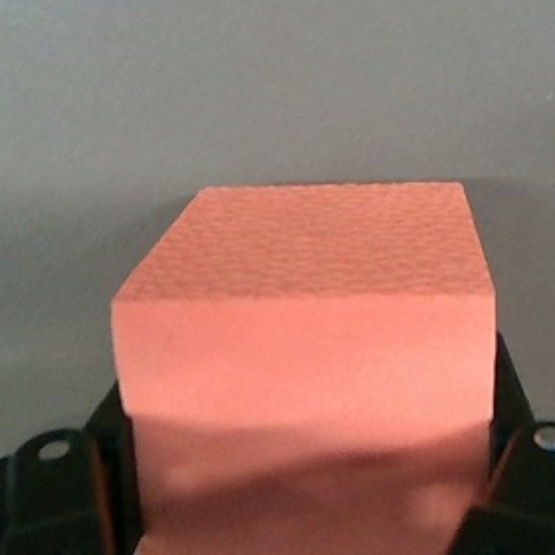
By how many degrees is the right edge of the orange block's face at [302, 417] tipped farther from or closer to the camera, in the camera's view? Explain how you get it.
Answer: Normal (right, down, forward): (-0.15, 0.36, -0.92)
Result: 8° closer to the camera
